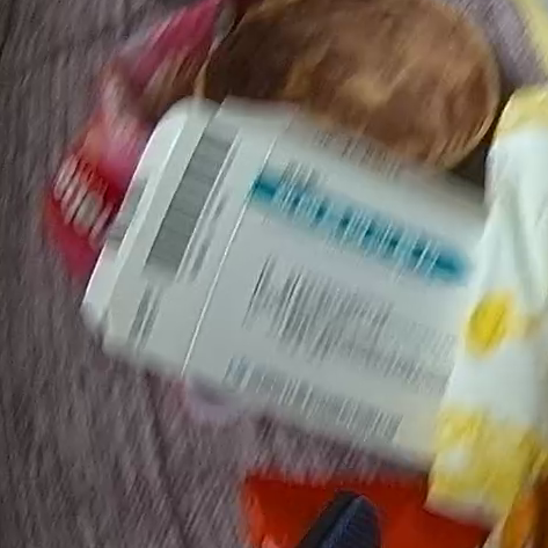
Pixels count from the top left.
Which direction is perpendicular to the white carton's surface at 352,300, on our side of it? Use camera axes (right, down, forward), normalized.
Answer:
(0.07, -0.08, -0.99)
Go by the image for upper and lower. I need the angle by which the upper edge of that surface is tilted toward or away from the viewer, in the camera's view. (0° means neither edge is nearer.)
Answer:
2 degrees away.
